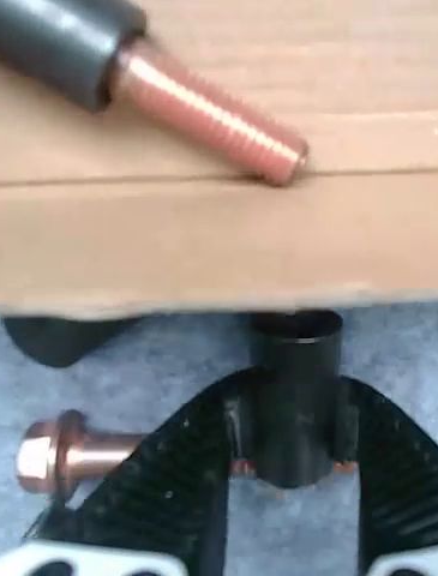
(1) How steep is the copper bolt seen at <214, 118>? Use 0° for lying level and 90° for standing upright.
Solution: 6°.
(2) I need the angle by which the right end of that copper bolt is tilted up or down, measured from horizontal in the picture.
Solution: Down by 30°.
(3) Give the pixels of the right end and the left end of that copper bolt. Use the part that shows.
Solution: <301, 169> and <115, 60>
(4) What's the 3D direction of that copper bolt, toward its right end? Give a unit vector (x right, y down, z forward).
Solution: [0.89, 0.42, 0.20]
